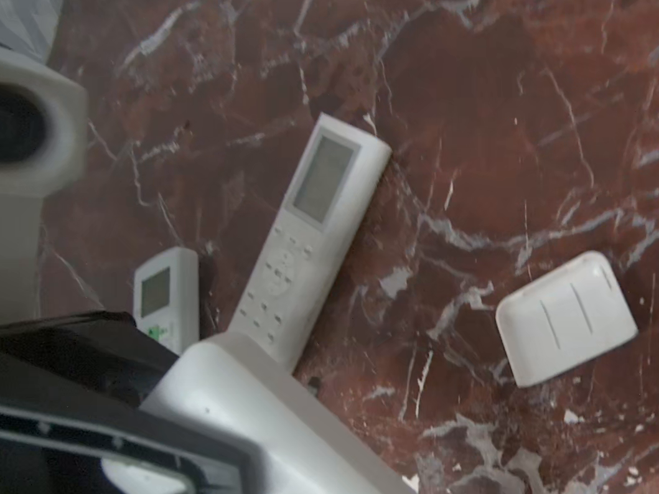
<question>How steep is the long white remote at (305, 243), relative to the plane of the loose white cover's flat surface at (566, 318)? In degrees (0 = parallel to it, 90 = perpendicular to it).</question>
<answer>8°</answer>
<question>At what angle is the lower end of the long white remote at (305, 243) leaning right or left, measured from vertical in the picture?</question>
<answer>21° left</answer>
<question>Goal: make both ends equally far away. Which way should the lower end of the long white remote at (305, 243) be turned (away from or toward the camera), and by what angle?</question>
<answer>turn it 3° toward the camera</answer>
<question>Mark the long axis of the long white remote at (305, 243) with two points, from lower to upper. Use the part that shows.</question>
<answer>(259, 363) and (351, 122)</answer>
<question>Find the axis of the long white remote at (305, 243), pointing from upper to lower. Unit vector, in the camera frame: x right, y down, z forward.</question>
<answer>(-0.38, 0.92, 0.04)</answer>
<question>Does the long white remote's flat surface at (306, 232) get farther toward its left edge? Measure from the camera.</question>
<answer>yes</answer>
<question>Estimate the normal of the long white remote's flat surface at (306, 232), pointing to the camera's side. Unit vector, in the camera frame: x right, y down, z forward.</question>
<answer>(-0.72, -0.28, -0.64)</answer>
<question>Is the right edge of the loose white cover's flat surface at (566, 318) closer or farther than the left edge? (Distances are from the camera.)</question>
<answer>closer</answer>
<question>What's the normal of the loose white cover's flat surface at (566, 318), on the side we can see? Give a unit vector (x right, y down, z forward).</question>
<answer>(-0.64, -0.09, -0.76)</answer>
